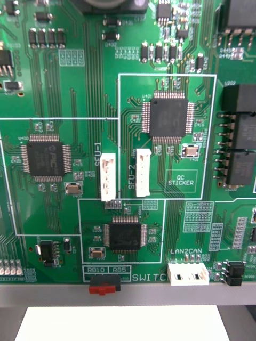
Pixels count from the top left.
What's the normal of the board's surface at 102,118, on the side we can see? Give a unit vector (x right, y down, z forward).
[0.03, 0.29, -0.96]

